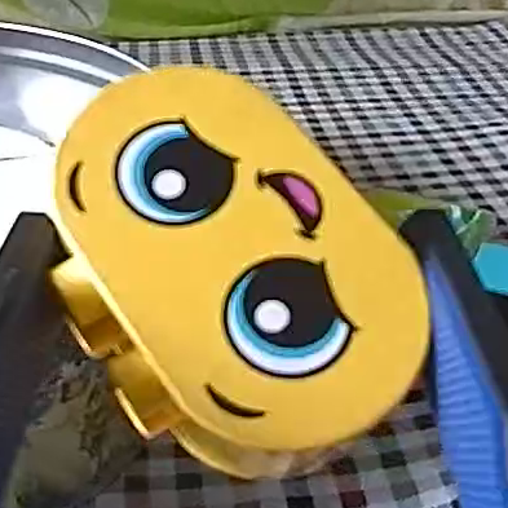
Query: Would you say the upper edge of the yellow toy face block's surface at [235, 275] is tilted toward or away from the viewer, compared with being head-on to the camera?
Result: Away from the viewer.
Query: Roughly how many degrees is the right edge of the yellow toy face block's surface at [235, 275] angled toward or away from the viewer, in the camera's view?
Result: 5 deg away from the viewer.
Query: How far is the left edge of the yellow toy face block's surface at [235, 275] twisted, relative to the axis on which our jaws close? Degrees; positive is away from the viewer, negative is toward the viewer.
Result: -3
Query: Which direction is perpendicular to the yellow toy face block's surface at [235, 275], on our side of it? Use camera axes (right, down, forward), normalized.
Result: (0.10, -0.39, -0.92)
